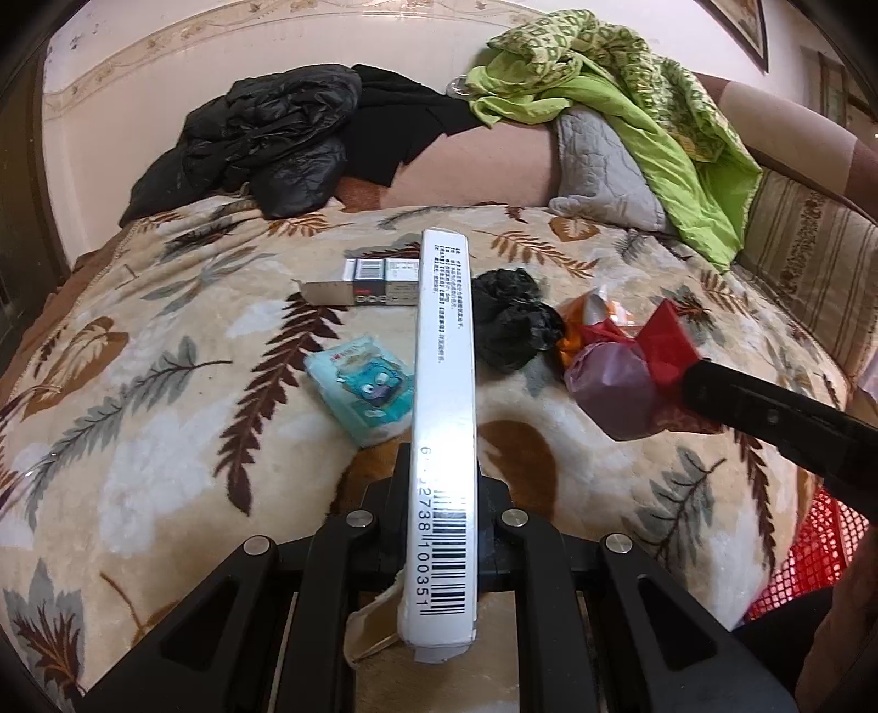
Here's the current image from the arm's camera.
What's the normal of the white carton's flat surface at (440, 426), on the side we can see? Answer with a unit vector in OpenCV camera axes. [0.26, -0.46, -0.85]
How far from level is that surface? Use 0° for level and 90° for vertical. 24°
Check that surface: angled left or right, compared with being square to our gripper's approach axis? Right
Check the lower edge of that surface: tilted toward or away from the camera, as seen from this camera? Toward the camera
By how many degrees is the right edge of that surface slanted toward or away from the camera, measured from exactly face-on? Away from the camera by 16°
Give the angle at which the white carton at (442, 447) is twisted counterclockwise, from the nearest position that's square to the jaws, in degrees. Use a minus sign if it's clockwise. -2
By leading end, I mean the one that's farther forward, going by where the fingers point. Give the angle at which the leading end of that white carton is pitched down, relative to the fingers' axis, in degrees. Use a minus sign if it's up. -48
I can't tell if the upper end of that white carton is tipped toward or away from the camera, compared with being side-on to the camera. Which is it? Away from the camera
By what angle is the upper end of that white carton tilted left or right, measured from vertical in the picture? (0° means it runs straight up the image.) Right by 1°
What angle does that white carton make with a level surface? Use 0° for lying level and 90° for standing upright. 21°
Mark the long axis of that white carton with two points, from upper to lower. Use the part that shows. (444, 229) and (437, 662)
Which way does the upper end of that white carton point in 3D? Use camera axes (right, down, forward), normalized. [0.02, -0.88, 0.48]
